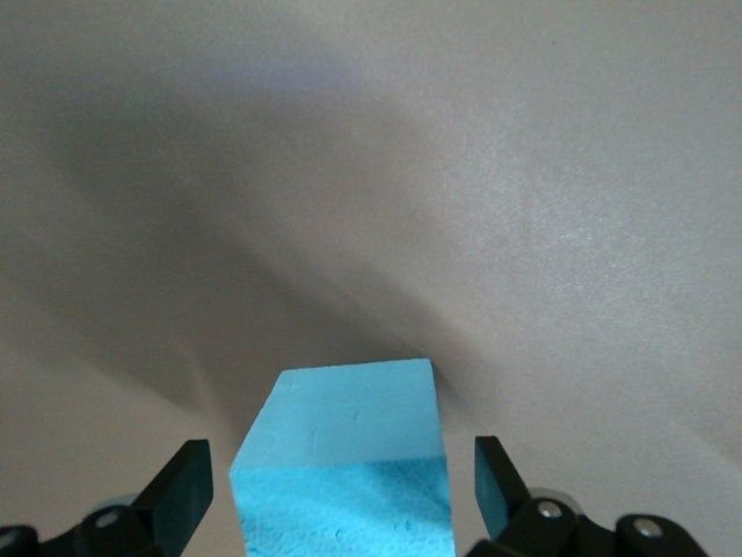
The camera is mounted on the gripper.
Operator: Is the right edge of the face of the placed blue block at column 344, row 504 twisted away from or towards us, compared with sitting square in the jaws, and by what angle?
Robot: 2° towards
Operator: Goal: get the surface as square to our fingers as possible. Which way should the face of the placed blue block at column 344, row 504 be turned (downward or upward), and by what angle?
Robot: Turn it 4° up
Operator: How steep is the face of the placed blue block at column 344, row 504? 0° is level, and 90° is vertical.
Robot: 4°
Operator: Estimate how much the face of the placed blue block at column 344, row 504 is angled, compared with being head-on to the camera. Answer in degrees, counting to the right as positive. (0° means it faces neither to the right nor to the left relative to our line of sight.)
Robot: -6
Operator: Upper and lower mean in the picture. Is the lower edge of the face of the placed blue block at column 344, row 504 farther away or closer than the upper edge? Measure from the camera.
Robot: Farther away
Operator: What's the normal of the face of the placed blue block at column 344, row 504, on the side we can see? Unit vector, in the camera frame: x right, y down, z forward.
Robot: x=-0.03, y=0.18, z=-0.98
